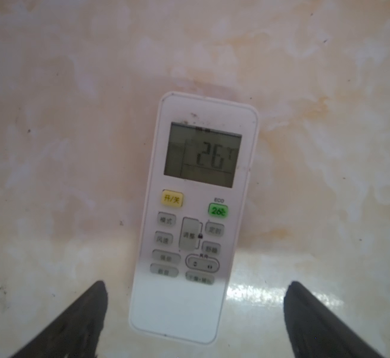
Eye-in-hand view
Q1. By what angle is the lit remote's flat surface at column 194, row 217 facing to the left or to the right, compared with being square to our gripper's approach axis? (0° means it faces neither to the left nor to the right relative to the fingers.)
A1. left by 3°

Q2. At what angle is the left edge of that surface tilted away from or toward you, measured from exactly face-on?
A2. away by 2°

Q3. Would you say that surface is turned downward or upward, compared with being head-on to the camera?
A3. down

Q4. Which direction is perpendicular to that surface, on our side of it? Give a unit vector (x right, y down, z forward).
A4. (-0.03, 0.12, -0.99)

